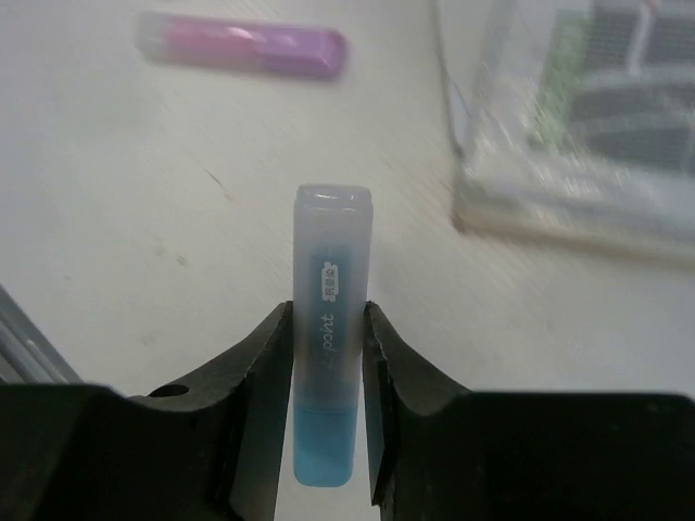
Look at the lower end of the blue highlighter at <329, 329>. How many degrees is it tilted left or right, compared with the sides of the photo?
Left by 2°.
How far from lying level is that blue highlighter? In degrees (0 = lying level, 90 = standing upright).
18°.
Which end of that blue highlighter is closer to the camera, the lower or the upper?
The upper end.
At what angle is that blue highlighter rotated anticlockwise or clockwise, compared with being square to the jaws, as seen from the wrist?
Clockwise by 2°.
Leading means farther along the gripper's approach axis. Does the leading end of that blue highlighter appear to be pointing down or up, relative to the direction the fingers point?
Up.
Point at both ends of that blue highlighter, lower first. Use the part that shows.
<324, 486> and <334, 185>
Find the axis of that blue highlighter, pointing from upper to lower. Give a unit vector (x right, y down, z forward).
x=-0.04, y=0.93, z=0.36
